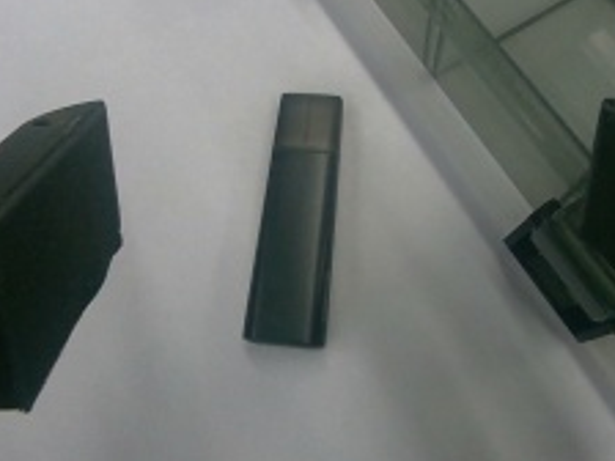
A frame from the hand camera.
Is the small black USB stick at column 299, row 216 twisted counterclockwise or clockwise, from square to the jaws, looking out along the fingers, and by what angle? CW by 7 degrees
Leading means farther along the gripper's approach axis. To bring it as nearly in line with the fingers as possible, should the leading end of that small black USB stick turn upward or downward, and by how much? Turn it down by 51 degrees
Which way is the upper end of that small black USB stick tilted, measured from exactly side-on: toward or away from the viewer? Away
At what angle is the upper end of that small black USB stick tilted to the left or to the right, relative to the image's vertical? Right by 6 degrees
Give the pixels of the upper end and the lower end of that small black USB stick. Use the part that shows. column 311, row 93 and column 286, row 346
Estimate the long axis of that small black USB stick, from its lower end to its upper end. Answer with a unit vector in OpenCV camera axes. (0.09, -0.97, 0.23)
